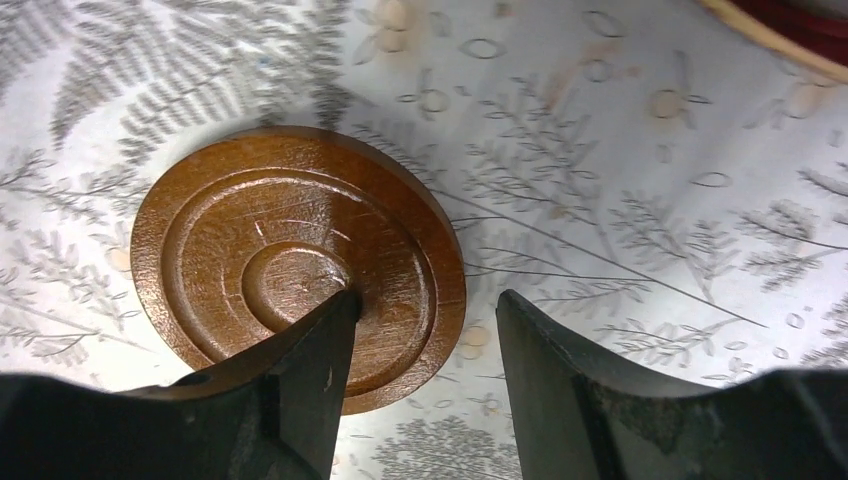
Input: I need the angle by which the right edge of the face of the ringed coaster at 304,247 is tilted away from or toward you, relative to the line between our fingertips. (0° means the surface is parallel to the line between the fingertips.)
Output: toward by 2°
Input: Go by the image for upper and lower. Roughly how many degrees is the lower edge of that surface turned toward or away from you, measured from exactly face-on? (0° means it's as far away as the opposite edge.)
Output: away by 29°
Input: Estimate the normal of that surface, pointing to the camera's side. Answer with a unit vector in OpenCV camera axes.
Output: (-0.05, 0.45, -0.89)
